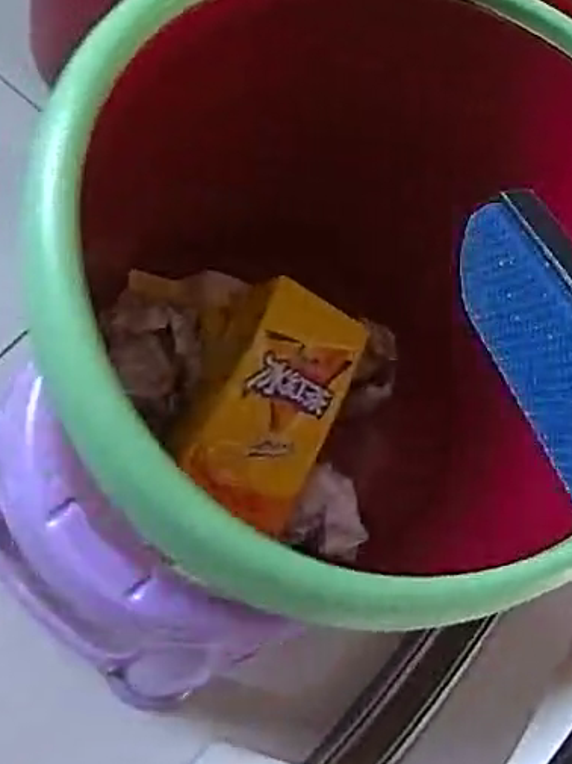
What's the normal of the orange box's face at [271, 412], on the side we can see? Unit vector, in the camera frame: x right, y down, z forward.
(0.48, -0.10, -0.87)
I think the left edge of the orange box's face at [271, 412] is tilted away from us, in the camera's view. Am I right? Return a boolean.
false
